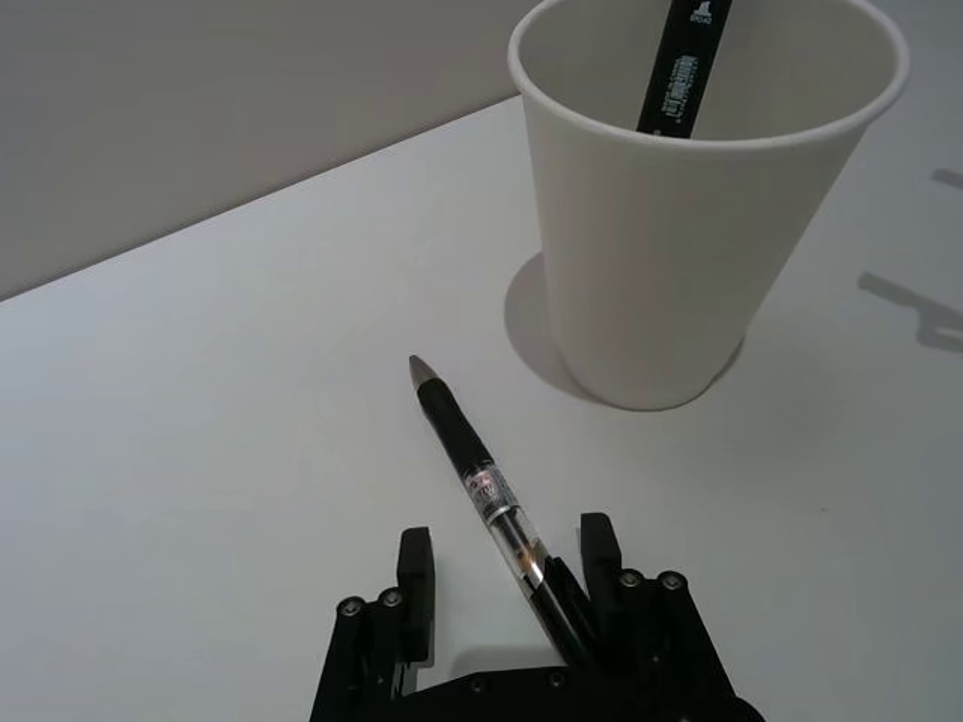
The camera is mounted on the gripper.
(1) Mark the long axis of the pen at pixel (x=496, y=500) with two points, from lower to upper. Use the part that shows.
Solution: (x=590, y=663) and (x=412, y=355)
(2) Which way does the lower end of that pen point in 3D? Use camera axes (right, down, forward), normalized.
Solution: x=0.46, y=0.68, z=-0.57
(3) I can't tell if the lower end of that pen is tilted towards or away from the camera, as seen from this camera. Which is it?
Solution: Towards.
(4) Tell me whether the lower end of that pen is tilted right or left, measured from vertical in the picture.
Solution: Right.
